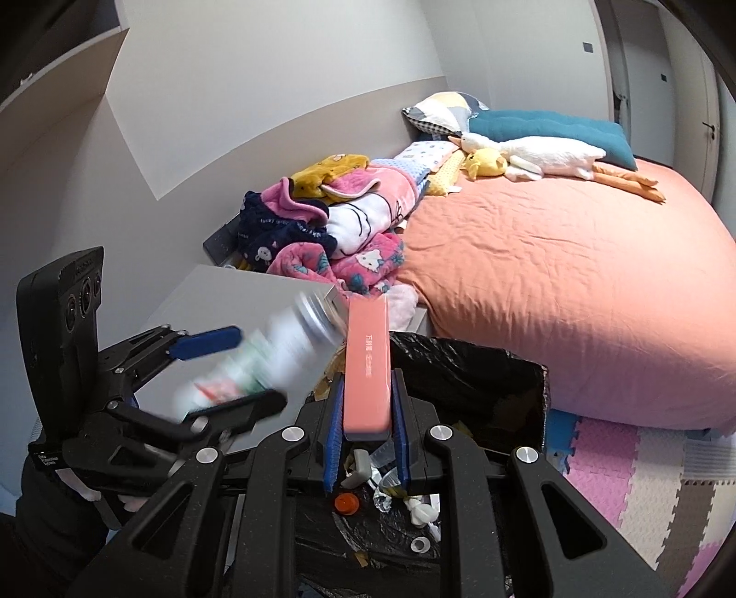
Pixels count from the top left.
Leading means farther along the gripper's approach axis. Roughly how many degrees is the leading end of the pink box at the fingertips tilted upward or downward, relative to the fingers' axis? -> 42° upward
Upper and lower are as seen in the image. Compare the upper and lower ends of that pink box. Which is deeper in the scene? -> the upper end
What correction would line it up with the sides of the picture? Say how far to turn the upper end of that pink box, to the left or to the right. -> turn it 1° to the left
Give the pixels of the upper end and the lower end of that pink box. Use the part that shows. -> [369, 295] and [366, 440]
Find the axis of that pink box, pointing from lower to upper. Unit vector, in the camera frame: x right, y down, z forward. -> [0.02, -0.82, 0.57]
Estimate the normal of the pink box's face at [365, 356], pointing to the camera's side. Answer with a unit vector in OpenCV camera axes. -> [-0.04, -0.56, -0.83]
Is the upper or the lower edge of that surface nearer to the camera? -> the lower edge
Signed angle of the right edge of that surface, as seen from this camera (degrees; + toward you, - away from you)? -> 3
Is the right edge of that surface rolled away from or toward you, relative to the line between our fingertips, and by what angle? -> 2° toward me
